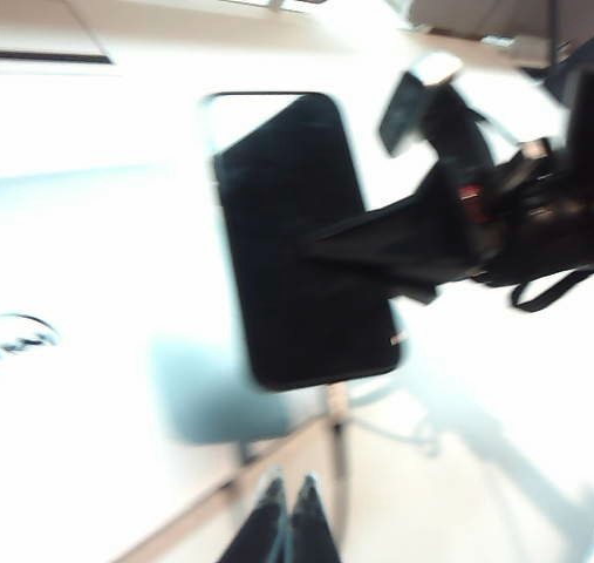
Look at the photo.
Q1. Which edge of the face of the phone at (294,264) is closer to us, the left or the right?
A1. the left edge

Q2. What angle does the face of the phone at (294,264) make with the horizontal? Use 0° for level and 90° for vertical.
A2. 30°

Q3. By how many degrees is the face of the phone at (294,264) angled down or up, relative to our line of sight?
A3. up by 19°

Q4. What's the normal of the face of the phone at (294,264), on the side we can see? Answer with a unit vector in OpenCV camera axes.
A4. x=0.15, y=-0.30, z=-0.94

